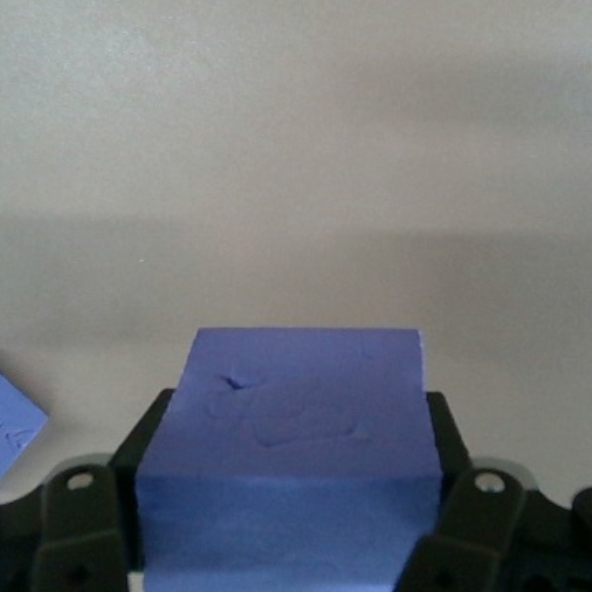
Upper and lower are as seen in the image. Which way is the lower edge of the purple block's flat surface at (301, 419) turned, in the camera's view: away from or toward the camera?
toward the camera
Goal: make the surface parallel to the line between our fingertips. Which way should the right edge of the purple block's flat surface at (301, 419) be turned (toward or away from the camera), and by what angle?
turn it 3 deg toward the camera
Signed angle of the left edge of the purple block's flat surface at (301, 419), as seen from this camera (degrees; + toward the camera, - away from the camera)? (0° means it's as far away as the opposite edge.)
0
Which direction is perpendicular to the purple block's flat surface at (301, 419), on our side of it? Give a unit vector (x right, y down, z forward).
x=0.00, y=-0.90, z=-0.44
